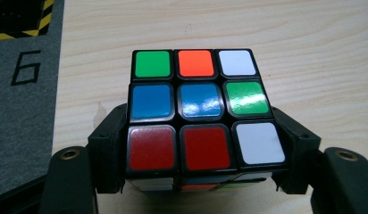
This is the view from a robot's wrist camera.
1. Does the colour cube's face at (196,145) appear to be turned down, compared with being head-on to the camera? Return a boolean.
false
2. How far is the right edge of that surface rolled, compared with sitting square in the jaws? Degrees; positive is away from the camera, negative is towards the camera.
3
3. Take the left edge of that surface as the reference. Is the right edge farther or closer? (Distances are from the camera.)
farther
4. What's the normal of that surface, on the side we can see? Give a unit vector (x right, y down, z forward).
(0.08, -0.48, -0.88)
